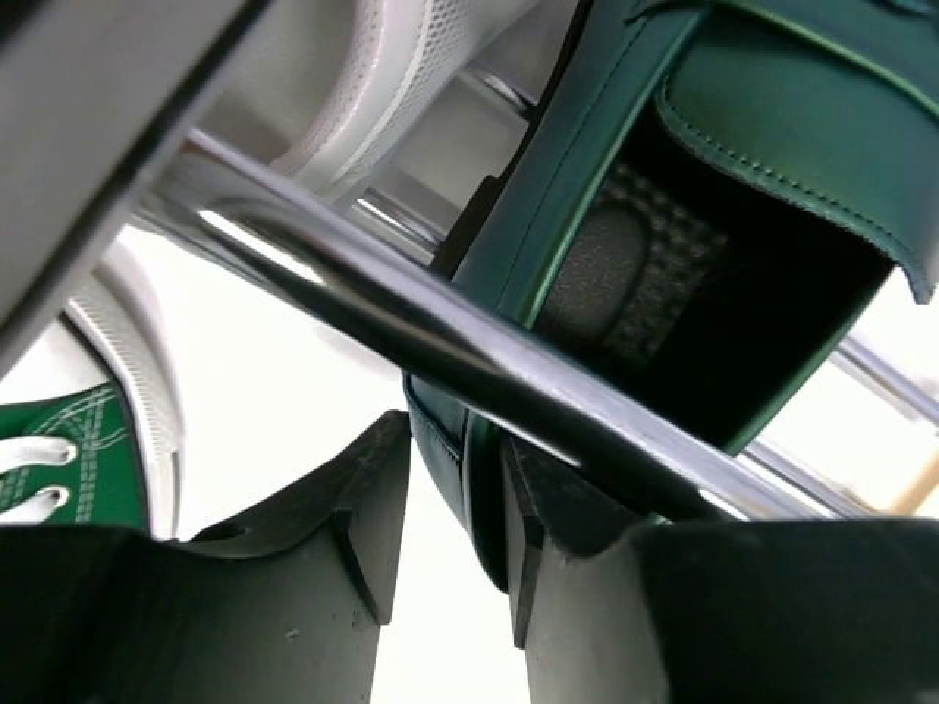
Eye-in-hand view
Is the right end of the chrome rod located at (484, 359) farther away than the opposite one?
yes
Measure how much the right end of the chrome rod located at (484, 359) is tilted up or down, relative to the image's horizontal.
30 degrees down
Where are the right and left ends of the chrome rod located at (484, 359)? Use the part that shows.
(814, 552) and (160, 170)
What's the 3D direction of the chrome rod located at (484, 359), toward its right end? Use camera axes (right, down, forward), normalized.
(0.85, 0.49, 0.20)
